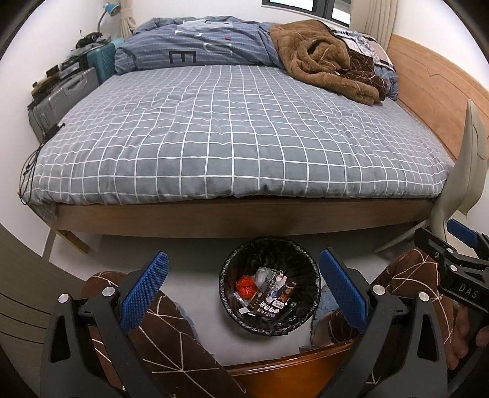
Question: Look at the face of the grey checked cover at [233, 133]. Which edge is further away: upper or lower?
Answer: The upper edge.

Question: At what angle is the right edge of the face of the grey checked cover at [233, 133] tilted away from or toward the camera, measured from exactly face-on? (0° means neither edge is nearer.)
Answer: Away from the camera by 4 degrees.

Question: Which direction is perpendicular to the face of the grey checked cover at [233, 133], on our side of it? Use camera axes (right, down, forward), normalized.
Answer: x=0.08, y=-0.60, z=-0.80

